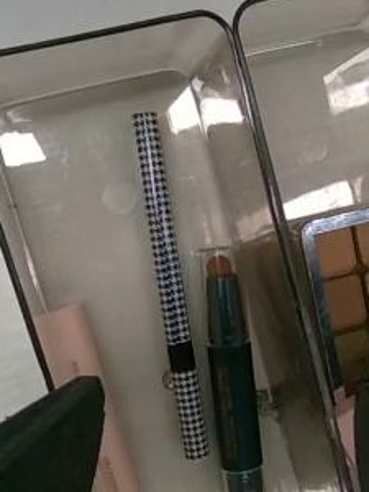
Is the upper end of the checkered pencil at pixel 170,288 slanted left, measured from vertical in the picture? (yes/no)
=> yes
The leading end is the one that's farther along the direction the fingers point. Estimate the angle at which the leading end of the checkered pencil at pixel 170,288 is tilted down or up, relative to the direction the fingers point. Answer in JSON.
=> {"direction": "up", "degrees": 44}
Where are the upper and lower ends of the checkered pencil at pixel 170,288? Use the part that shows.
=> 142,112 and 198,458
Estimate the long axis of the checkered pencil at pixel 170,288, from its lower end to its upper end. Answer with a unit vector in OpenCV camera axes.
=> [-0.15, -0.99, 0.04]
